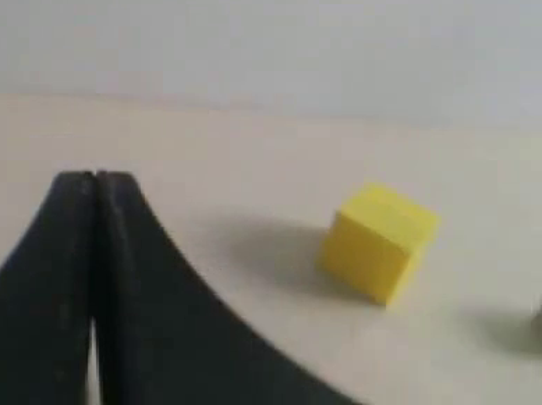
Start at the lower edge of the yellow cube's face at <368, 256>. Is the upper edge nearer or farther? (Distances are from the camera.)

Nearer

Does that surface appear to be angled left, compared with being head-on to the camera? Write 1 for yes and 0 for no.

1

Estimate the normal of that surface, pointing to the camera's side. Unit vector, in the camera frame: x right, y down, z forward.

x=-0.56, y=0.43, z=-0.71

